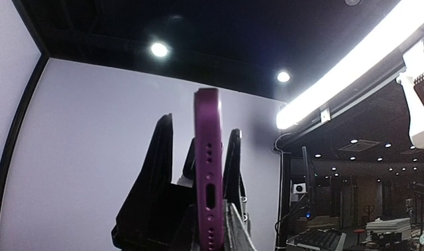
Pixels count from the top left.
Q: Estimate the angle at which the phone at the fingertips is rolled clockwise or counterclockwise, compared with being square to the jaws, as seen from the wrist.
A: counterclockwise by 1 degree
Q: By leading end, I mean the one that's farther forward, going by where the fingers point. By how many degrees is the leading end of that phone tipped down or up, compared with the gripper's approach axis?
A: up by 57 degrees
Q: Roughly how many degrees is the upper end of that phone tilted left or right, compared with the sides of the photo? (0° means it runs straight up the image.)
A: left by 1 degree
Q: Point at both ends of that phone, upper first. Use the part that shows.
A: (207,88) and (211,250)
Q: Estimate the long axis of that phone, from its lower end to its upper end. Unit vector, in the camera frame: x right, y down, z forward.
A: (-0.03, -1.00, 0.01)
